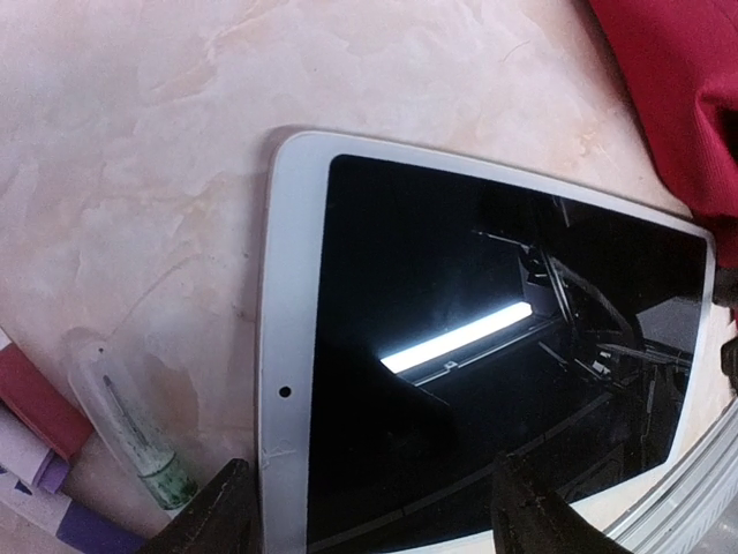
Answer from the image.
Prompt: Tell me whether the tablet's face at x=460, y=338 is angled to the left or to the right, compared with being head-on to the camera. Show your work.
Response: Normal (right, down, forward): (0.32, 0.09, -0.94)
Result: Right

